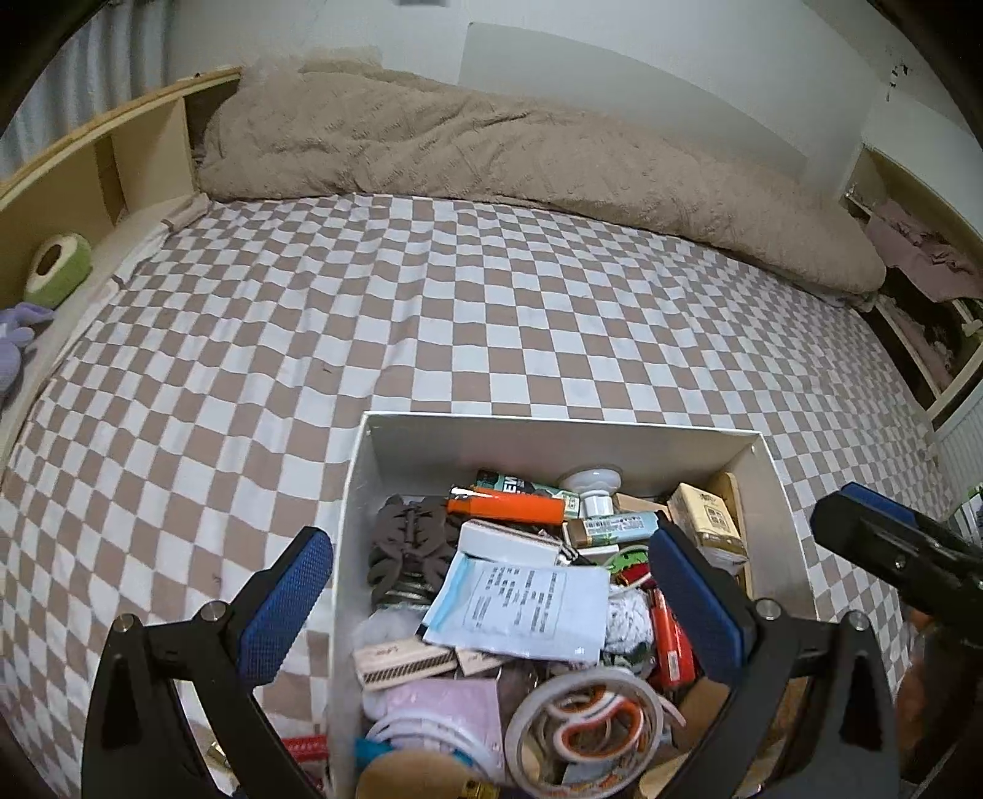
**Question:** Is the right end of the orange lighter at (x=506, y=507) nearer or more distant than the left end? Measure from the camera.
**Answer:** more distant

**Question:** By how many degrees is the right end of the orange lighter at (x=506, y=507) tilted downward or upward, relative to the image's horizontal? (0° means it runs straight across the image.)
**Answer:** 7 deg downward

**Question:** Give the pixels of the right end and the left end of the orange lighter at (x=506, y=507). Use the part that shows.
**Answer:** (x=566, y=514) and (x=447, y=499)

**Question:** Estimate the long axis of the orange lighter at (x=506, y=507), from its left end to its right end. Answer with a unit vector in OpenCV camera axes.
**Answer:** (0.98, 0.17, 0.13)

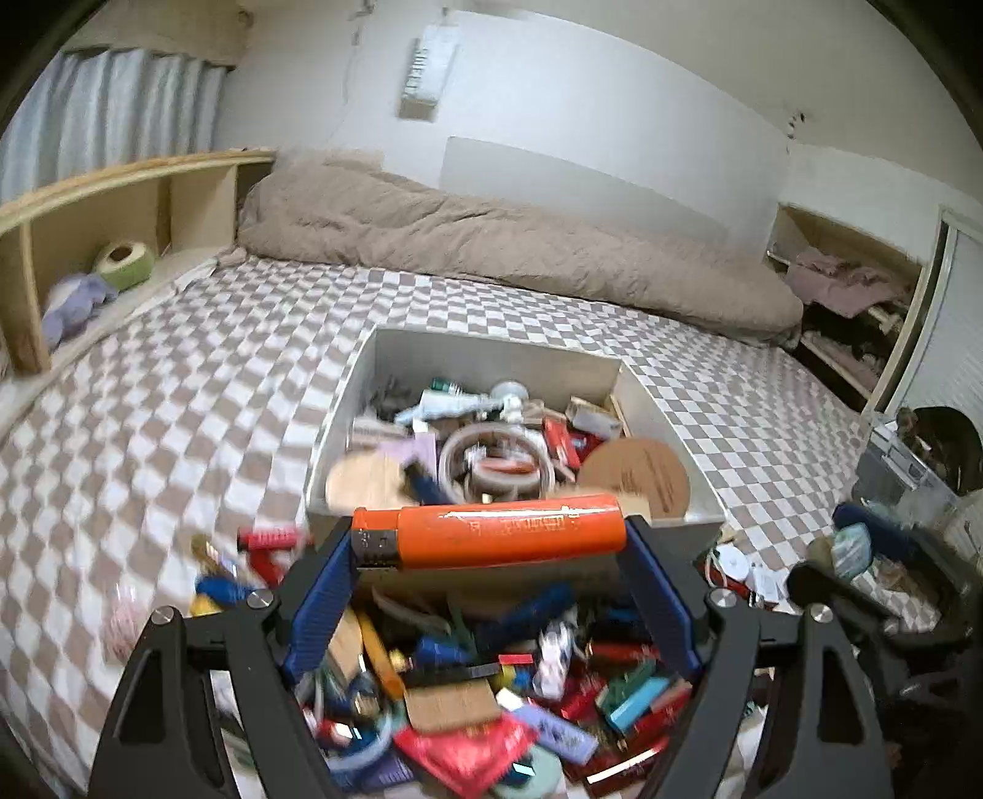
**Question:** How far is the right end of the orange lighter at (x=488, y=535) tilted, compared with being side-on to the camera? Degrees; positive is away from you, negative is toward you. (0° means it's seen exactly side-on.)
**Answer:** 6

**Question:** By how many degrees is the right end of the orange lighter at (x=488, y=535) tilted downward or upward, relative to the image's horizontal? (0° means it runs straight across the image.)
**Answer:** 4 deg upward

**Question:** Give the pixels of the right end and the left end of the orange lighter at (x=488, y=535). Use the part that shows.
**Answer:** (x=624, y=520) and (x=351, y=540)

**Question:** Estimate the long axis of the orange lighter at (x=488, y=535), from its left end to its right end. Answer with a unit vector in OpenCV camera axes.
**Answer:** (0.99, -0.04, 0.11)

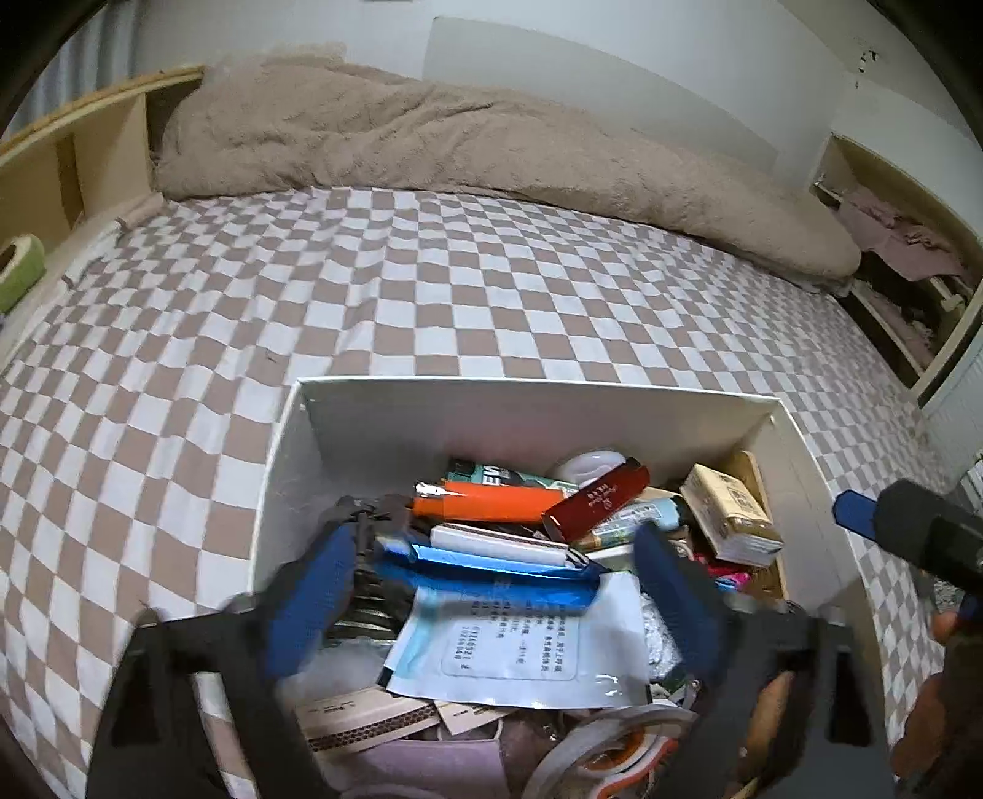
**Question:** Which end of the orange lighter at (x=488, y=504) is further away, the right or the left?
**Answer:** the right end

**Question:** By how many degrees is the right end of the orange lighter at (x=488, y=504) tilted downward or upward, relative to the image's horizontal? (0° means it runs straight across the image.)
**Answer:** 1 deg downward

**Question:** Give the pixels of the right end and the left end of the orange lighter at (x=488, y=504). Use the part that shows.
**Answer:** (x=565, y=504) and (x=411, y=502)

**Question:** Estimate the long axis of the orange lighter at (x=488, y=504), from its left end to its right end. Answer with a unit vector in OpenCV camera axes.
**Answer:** (0.97, 0.08, 0.22)

